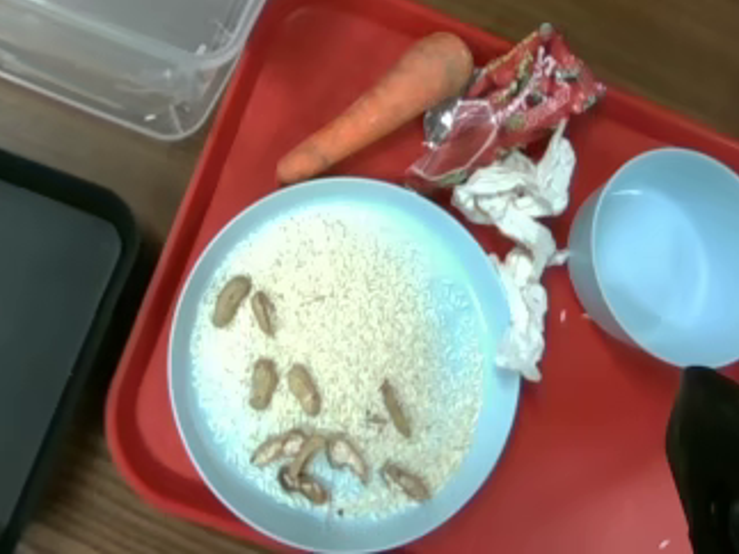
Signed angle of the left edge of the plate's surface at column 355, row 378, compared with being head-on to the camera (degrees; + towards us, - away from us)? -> 15
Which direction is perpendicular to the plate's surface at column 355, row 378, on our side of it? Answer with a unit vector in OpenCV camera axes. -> [0.27, -0.07, -0.96]
